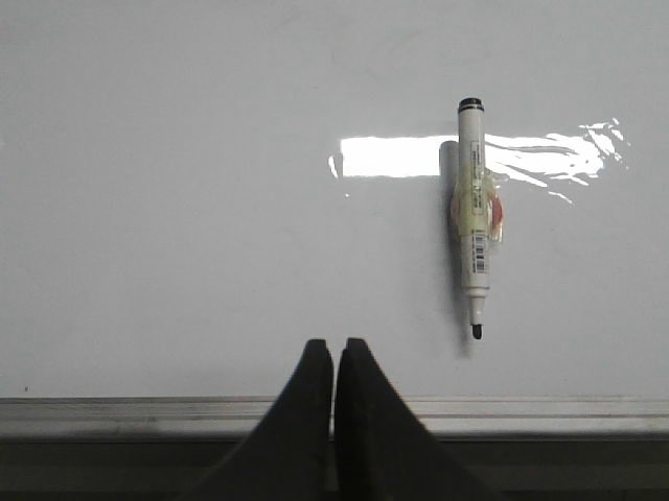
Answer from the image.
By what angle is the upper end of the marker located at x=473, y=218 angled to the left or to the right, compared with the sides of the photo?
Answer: 2 degrees left
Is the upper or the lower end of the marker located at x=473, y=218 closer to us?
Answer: Lower
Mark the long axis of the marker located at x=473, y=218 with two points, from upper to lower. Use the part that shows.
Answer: x=470, y=98 and x=477, y=338
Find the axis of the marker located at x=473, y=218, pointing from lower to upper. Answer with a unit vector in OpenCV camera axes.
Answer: (0.03, -0.98, 0.19)
